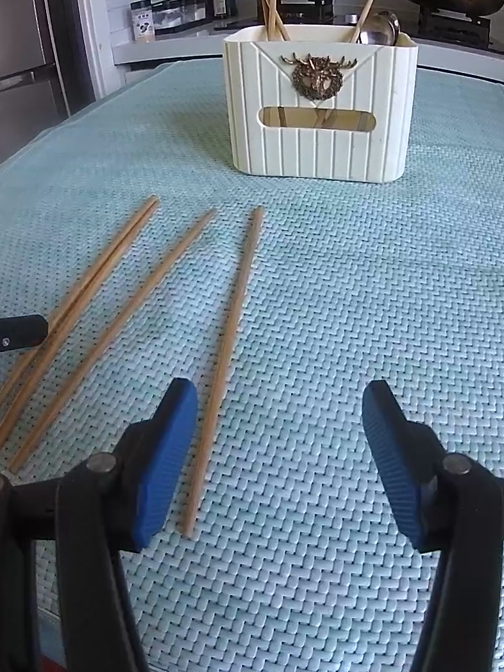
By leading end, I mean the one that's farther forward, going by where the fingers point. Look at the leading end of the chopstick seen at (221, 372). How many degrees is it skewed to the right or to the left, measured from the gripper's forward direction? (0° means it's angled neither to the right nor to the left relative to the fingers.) 6 degrees right
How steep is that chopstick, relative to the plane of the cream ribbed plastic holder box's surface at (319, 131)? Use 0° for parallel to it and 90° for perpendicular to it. 86 degrees
